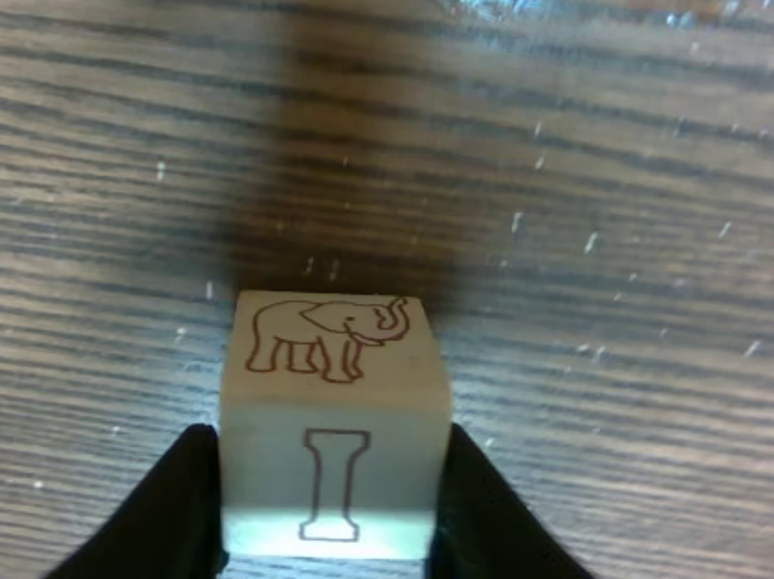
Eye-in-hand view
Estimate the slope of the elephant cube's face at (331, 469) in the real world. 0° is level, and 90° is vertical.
5°.
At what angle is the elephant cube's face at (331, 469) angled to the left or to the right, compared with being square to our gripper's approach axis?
0°.
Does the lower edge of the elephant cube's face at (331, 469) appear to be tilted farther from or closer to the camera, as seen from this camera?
Farther from the camera.
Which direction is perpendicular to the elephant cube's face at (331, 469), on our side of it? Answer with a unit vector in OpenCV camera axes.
(0.11, 0.36, -0.93)
